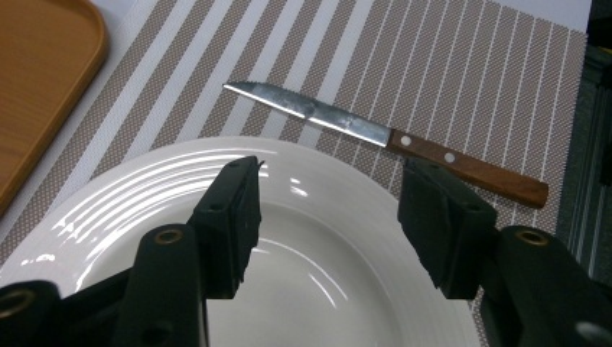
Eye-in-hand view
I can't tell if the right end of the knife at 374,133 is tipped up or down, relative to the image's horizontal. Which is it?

down

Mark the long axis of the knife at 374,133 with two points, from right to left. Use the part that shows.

547,197 and 226,78

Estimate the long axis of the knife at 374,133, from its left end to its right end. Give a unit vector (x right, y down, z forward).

x=0.93, y=0.36, z=-0.10

